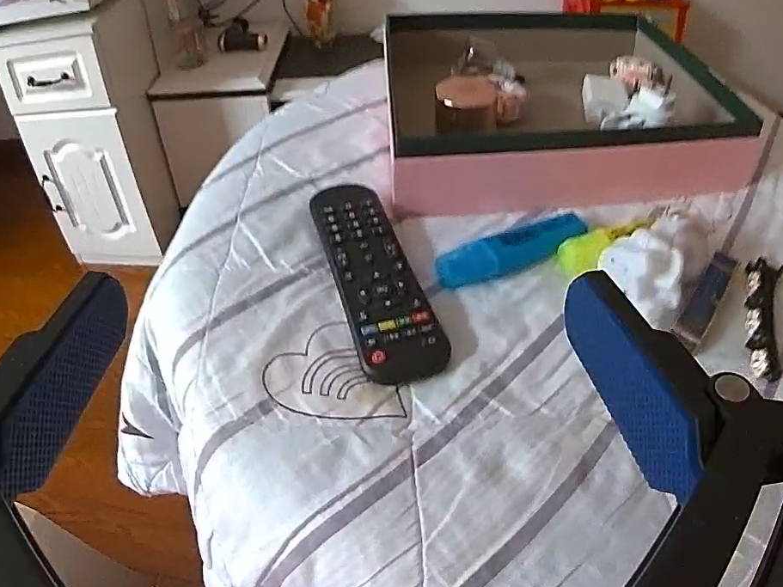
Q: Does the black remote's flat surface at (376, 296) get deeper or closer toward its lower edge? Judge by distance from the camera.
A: closer
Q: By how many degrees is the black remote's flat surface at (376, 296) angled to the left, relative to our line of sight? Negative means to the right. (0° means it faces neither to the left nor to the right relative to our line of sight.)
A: -2
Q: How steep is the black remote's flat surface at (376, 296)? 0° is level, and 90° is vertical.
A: 3 deg
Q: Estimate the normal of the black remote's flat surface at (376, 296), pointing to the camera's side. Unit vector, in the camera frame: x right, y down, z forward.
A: [0.04, -0.65, -0.76]
